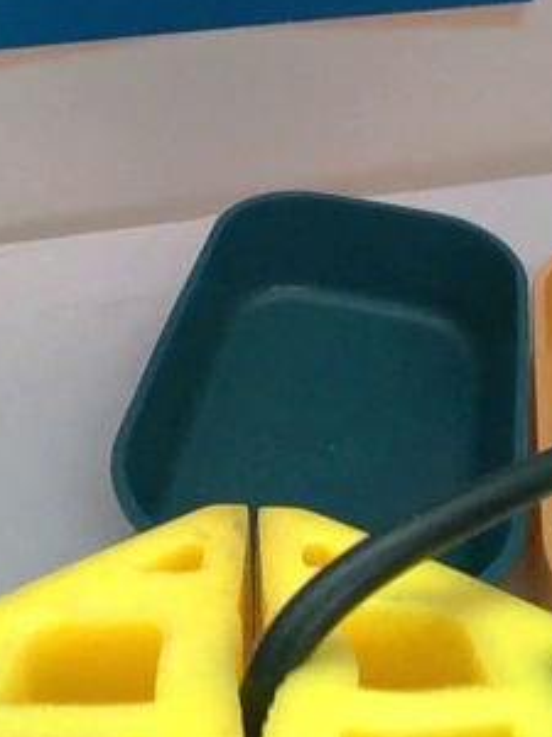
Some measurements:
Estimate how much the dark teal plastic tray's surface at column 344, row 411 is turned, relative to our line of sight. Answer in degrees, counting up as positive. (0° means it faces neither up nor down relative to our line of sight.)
42
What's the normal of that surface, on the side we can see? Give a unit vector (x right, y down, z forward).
(0.06, -0.70, -0.72)
